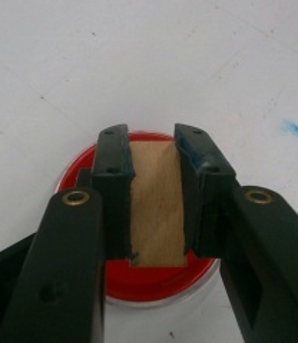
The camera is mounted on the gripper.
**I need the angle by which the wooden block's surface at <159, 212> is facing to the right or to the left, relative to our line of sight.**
5° to the right.

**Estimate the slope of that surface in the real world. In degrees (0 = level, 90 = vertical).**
8°.

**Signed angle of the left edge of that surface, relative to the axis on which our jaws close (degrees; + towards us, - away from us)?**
0

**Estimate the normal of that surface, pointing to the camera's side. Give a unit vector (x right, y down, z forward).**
x=0.05, y=-0.23, z=-0.97

